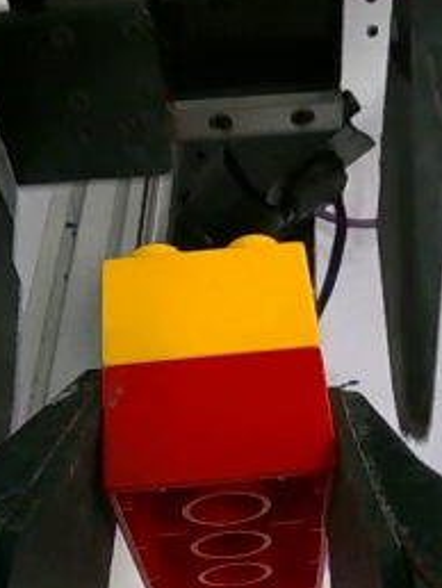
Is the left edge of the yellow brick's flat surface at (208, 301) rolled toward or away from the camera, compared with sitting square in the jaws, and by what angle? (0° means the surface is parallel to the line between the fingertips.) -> Away by 2 degrees.
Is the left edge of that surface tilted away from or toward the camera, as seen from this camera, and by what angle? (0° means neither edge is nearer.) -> Away by 6 degrees.
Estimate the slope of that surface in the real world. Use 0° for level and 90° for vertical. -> 32 degrees.
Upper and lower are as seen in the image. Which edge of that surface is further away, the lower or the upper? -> Upper.
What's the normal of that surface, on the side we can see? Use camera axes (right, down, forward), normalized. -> [-0.08, -0.53, -0.85]
